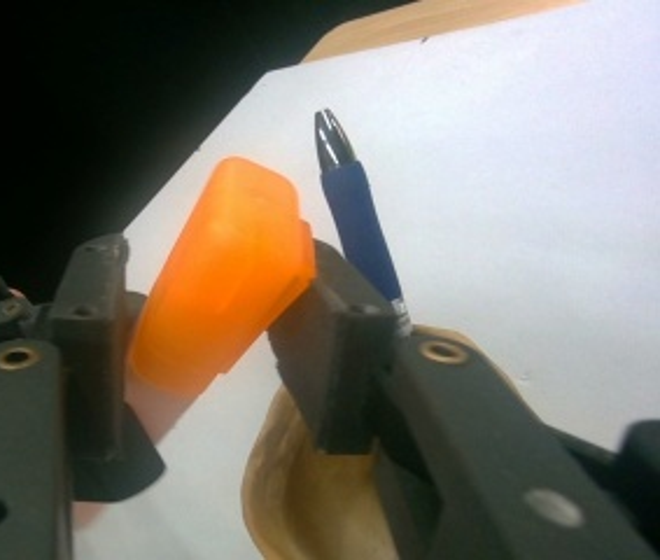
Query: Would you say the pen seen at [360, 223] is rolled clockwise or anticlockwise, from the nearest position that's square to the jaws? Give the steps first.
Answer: Ends: upper [316, 113]; lower [405, 335]
Axis, lower to upper (right, down, forward): [-0.36, -0.92, -0.14]
Fingers: [-0.30, -0.31, 0.90]
Result: anticlockwise
